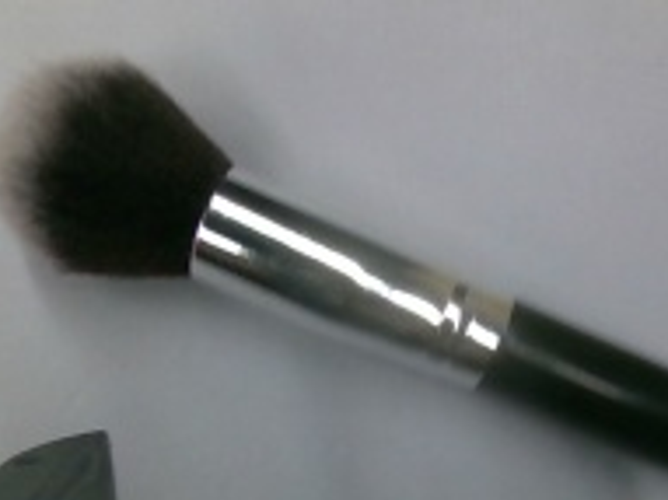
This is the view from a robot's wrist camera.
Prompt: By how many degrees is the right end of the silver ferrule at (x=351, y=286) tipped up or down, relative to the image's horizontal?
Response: 23 degrees down

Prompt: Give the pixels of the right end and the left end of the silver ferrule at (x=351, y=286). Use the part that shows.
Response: (x=497, y=348) and (x=200, y=223)

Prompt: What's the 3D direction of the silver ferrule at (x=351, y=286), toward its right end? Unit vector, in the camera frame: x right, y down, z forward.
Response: x=0.92, y=0.38, z=-0.03

